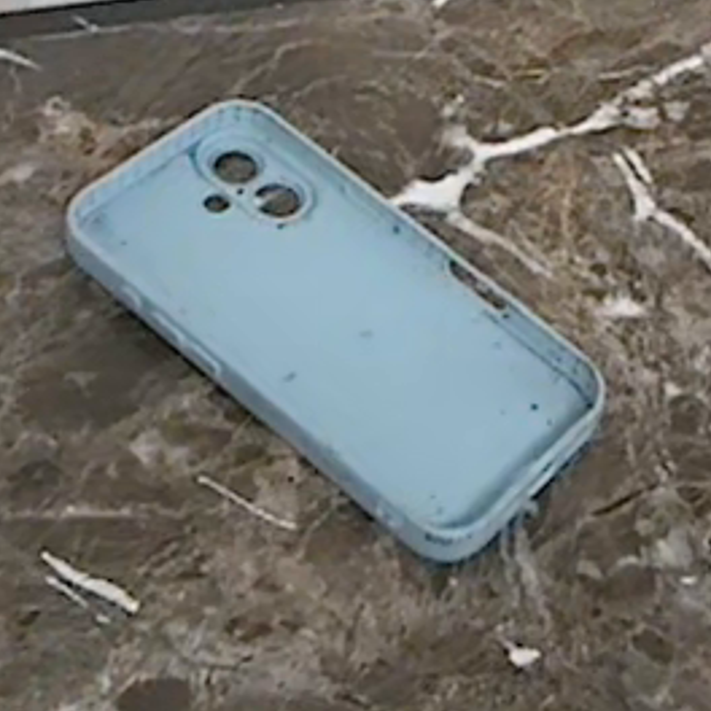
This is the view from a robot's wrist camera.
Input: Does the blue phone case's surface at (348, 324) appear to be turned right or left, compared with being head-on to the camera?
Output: right
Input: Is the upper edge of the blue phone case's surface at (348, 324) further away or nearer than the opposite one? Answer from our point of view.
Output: further away
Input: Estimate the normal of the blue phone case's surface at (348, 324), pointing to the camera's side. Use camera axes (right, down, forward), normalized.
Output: (0.14, -0.68, -0.72)
